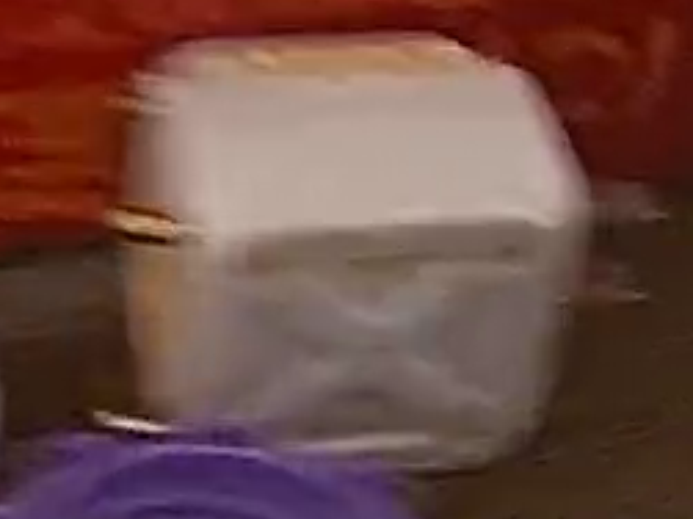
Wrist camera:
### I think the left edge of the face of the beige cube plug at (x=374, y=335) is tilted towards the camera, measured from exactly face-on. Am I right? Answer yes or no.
Yes

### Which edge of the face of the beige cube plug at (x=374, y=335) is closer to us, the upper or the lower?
The upper edge

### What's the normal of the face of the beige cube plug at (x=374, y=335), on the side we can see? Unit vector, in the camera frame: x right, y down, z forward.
(0.23, 0.62, -0.75)

